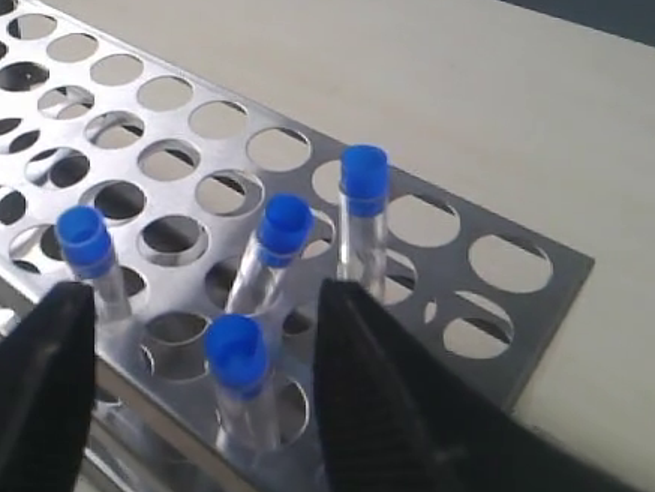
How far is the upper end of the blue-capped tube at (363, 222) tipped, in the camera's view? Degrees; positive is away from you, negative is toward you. -37
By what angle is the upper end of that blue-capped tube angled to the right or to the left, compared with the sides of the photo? 1° right.
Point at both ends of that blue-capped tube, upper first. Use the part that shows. (364, 146) and (362, 299)
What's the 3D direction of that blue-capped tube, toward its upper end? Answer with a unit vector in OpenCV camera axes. x=0.00, y=-0.78, z=-0.62
